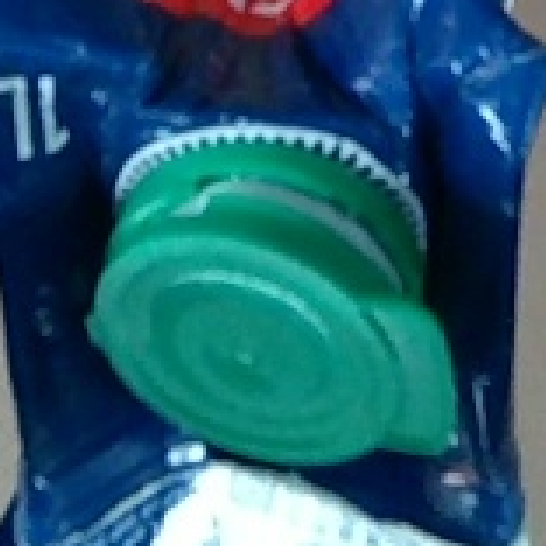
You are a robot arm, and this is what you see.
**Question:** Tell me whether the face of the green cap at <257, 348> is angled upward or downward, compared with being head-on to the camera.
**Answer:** Downward

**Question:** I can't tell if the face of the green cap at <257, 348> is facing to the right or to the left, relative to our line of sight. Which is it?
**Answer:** To the left

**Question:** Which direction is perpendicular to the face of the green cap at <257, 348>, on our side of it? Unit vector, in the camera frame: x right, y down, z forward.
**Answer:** x=-0.27, y=0.71, z=-0.65

